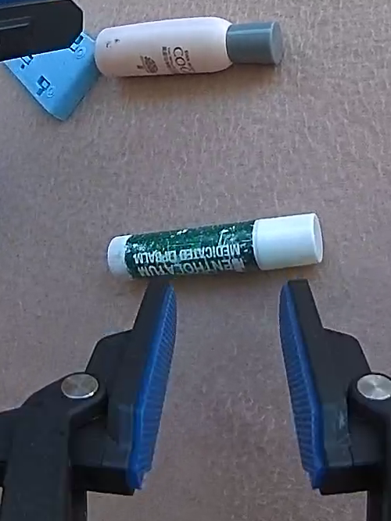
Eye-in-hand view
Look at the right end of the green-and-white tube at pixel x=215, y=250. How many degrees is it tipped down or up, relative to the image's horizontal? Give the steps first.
Ends: right x=322, y=238; left x=107, y=260
Result: up by 6 deg
